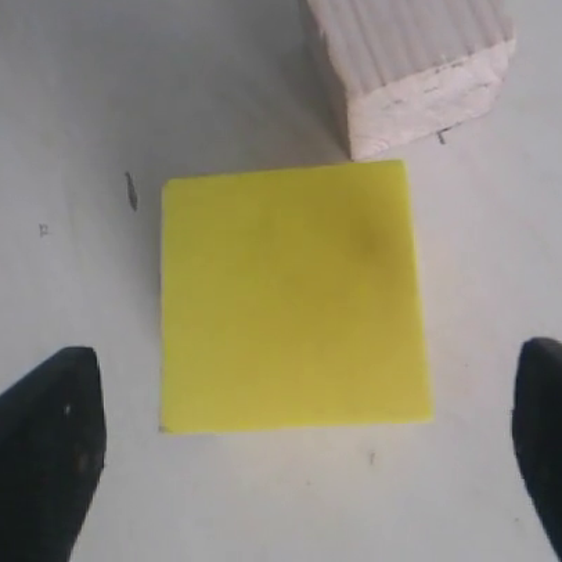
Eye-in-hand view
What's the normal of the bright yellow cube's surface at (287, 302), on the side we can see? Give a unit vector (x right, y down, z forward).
[-0.13, -0.18, -0.97]
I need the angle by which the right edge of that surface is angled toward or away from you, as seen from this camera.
7 degrees toward me.
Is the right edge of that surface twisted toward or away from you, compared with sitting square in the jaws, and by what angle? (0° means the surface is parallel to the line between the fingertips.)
8 degrees toward me.
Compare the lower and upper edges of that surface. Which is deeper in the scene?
The upper edge.
